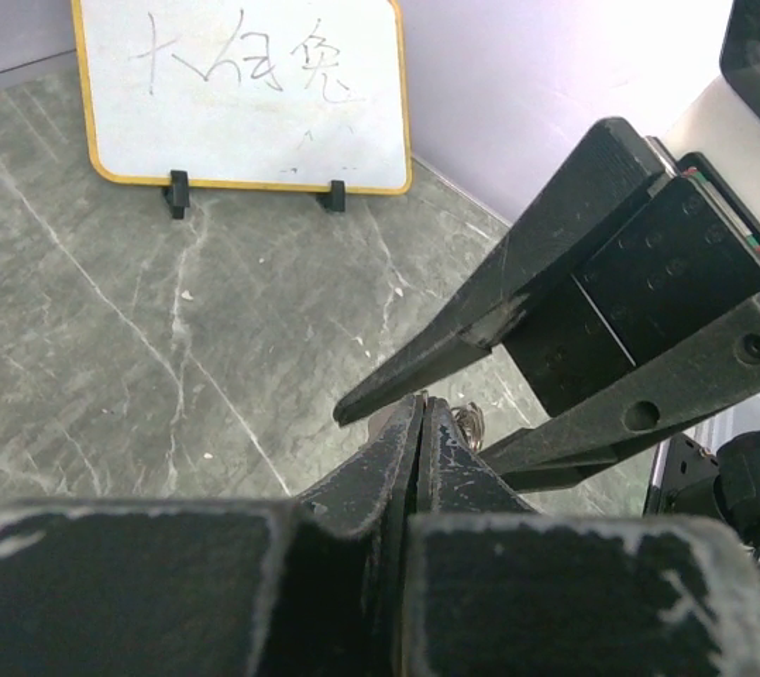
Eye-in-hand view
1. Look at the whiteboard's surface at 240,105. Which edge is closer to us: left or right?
Left
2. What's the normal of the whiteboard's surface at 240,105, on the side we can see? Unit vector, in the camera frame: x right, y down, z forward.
x=0.44, y=0.02, z=-0.90
